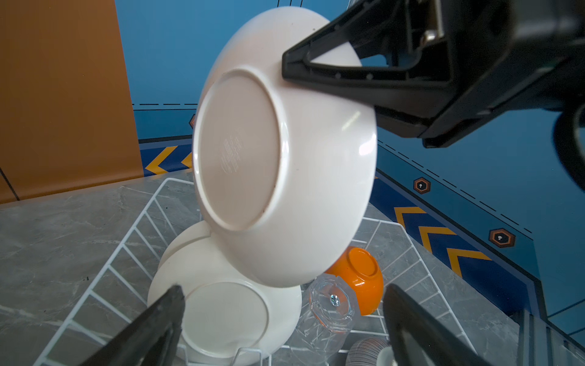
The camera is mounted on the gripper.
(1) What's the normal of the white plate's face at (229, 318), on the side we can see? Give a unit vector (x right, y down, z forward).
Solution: x=0.08, y=0.30, z=-0.95
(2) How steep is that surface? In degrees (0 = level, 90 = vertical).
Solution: 71°
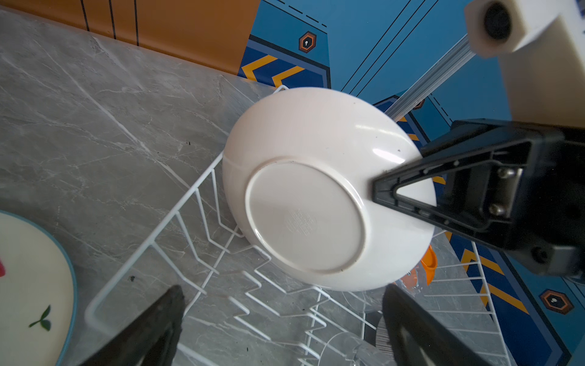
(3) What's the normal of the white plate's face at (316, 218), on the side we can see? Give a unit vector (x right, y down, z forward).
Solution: x=-0.32, y=0.45, z=-0.83
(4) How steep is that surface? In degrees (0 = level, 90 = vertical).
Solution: 77°
